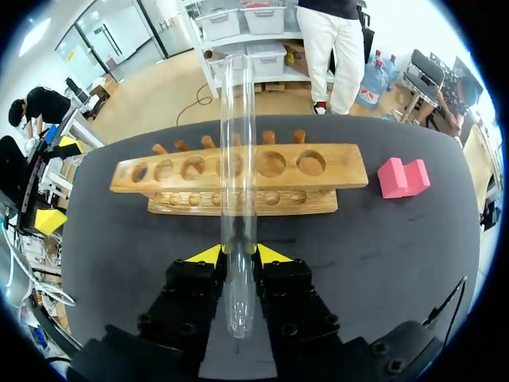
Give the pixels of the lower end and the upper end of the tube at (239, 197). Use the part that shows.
(242, 337) and (238, 55)

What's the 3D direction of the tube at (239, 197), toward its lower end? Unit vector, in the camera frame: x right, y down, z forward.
[0.02, 1.00, -0.02]

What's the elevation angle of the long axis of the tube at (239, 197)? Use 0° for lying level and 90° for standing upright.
19 degrees

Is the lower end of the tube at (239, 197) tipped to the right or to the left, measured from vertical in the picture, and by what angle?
right by 1 degree

